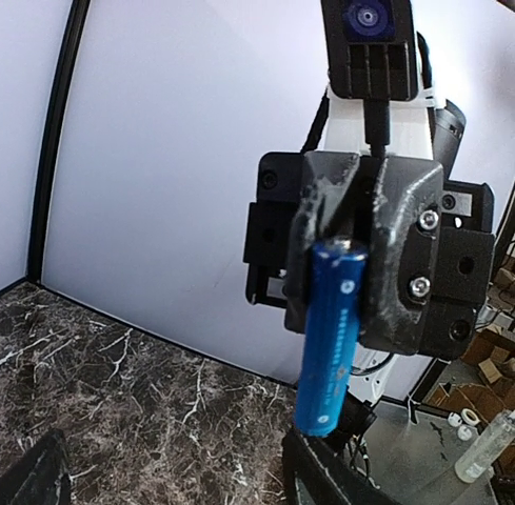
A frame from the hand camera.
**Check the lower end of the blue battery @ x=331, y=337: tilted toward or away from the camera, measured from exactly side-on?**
away from the camera

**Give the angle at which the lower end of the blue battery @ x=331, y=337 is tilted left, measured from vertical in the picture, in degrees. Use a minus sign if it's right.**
8

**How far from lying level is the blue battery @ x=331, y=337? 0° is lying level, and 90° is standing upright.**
72 deg

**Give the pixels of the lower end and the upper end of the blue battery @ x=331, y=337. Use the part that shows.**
x=313, y=435 and x=341, y=238

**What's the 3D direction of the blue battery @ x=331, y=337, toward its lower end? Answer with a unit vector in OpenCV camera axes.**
[0.00, 0.96, 0.29]

